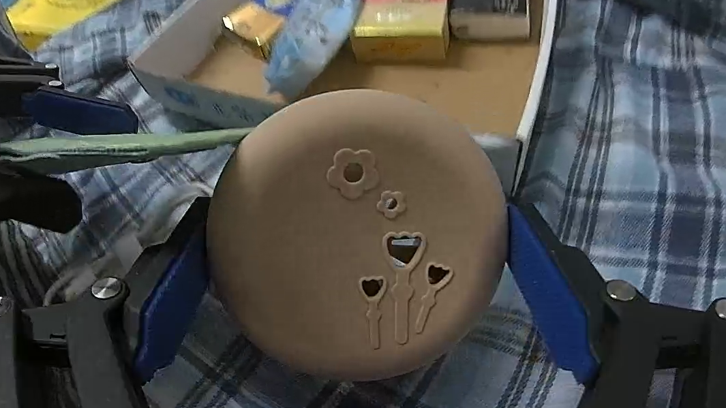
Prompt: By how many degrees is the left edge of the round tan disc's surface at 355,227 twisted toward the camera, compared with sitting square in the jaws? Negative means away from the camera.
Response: 4

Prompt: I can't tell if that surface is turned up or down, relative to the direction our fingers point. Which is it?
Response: Up

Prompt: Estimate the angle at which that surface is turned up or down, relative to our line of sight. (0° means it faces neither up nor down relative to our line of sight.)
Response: Down by 9 degrees

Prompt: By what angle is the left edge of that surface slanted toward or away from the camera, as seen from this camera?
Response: Toward by 3 degrees

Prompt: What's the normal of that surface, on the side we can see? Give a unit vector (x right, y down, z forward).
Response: [0.08, 0.10, -0.99]

